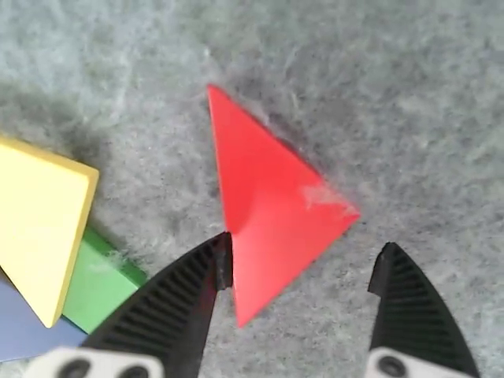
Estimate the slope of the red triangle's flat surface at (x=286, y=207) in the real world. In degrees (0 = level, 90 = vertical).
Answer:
4°
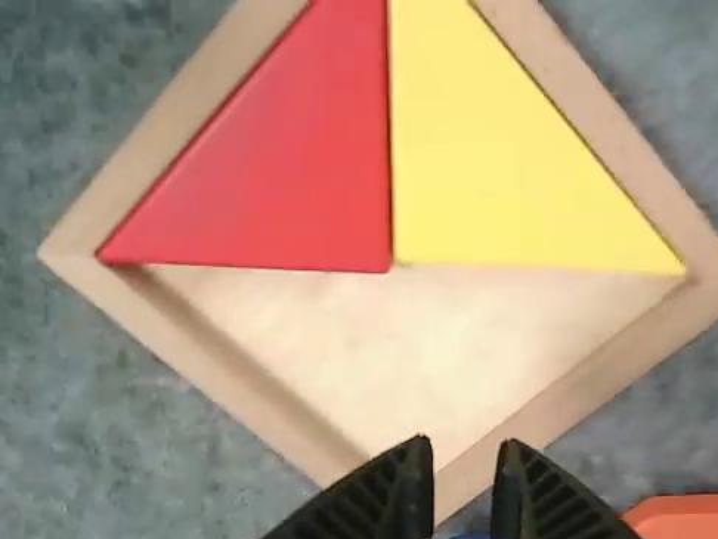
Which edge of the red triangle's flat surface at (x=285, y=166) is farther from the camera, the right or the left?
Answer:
left
